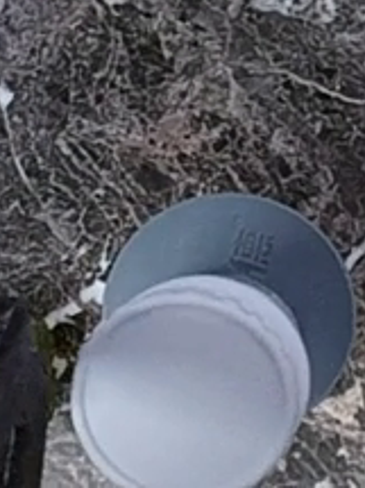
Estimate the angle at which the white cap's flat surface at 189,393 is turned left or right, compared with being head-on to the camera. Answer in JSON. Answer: {"direction": "left", "degrees": 14}
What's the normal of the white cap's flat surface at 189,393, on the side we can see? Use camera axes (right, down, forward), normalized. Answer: (-0.24, 0.05, -0.97)
